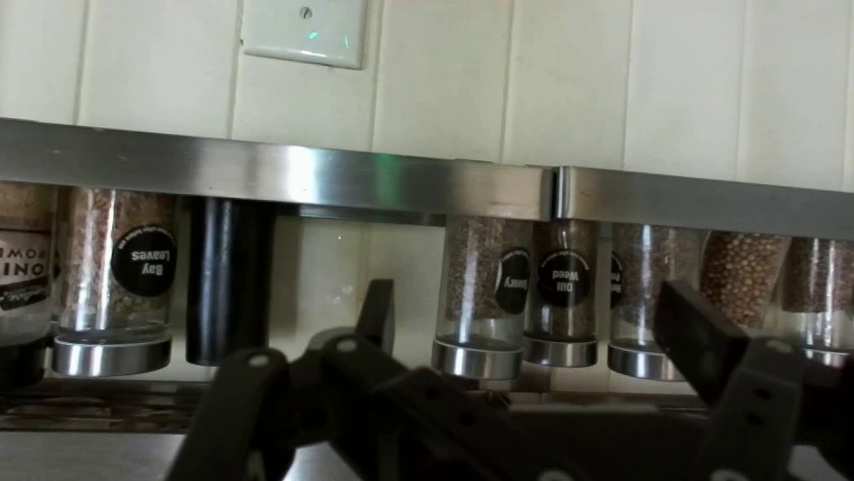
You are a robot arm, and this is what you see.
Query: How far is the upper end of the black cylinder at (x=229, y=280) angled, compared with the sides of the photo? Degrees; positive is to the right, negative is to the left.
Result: 3
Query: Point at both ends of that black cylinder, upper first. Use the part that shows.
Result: (x=233, y=198) and (x=225, y=364)
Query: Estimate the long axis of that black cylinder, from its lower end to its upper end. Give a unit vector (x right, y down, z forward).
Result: (0.05, -1.00, 0.00)
